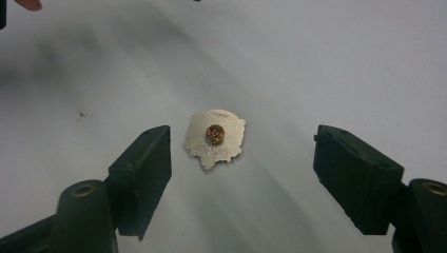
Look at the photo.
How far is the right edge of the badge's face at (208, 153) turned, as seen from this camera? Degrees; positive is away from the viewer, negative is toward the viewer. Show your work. Normal (right, down, forward): x=-0.01, y=-0.54, z=-0.84
Result: -5
